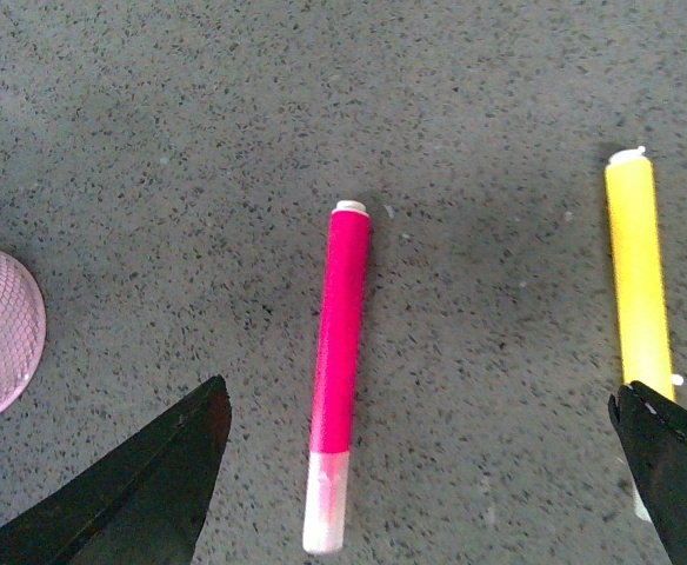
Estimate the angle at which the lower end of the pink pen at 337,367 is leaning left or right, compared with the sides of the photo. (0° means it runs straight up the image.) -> 5° left
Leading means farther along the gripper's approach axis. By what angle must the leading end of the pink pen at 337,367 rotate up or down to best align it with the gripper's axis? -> turn it 53° down
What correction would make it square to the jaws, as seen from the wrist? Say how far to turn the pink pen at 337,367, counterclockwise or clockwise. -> turn it 5° counterclockwise
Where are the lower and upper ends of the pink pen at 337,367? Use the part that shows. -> 319,554 and 353,201
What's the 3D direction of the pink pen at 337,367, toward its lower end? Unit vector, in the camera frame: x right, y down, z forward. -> x=-0.10, y=0.99, z=-0.12
